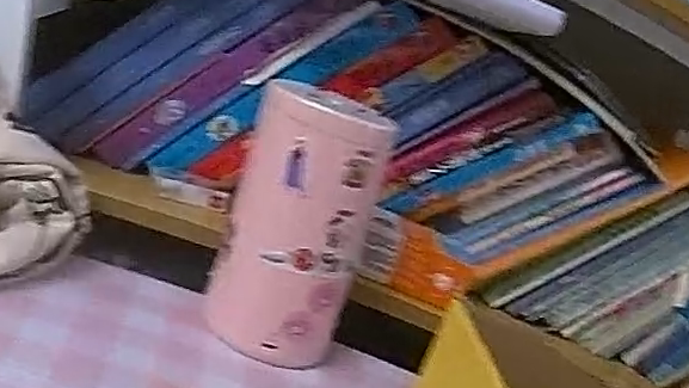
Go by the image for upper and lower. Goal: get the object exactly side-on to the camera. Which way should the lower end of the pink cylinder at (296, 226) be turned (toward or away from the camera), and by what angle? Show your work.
Ends: lower (254, 358); upper (333, 93)
Axis, upper to lower (right, down, forward): (-0.32, 0.92, 0.21)
Result: Turn it 16° toward the camera.
